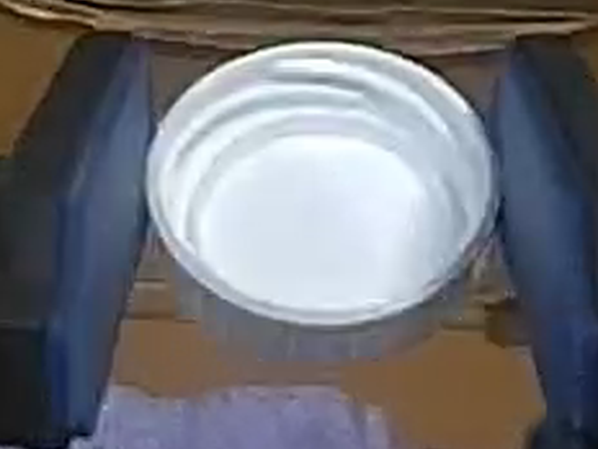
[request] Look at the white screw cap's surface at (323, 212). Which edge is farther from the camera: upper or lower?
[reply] Upper
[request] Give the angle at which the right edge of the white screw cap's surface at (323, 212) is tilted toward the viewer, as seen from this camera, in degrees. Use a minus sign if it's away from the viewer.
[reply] 0
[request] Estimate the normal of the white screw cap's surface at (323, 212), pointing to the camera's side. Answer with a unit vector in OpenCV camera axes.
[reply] (-0.01, -0.42, -0.91)
